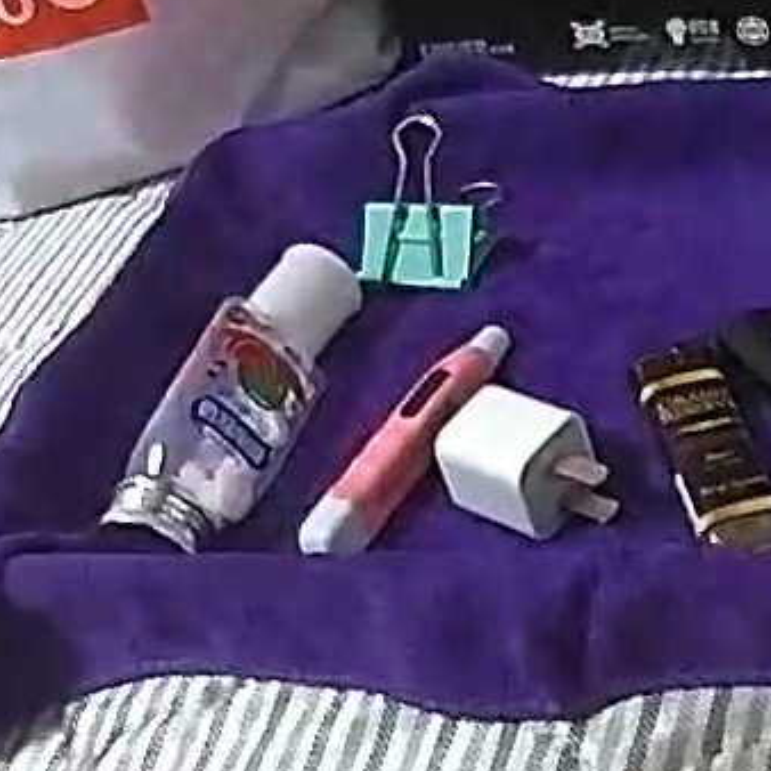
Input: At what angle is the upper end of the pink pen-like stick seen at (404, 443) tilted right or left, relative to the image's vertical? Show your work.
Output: Ends: upper (496, 328); lower (315, 561)
Result: 38° right.
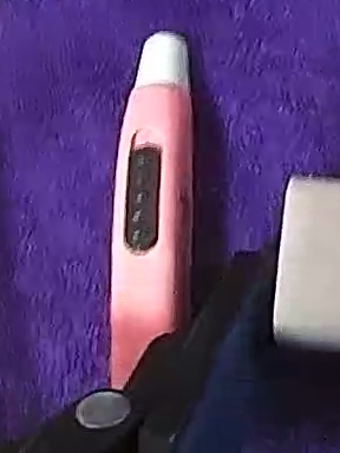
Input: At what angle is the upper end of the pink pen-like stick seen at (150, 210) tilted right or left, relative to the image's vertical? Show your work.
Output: Ends: upper (171, 33); lower (140, 389)
Result: 5° right.
